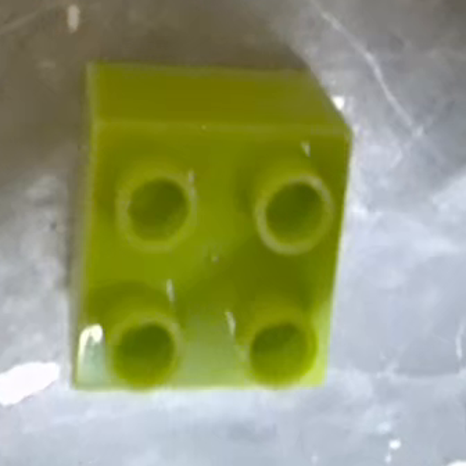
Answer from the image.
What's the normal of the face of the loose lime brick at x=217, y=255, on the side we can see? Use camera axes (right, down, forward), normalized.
(0.16, 0.42, -0.89)
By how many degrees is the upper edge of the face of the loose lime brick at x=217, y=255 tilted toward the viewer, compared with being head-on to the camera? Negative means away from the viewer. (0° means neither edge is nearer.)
26
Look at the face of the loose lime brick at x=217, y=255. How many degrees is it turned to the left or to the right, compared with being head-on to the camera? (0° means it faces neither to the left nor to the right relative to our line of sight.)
to the right by 9 deg
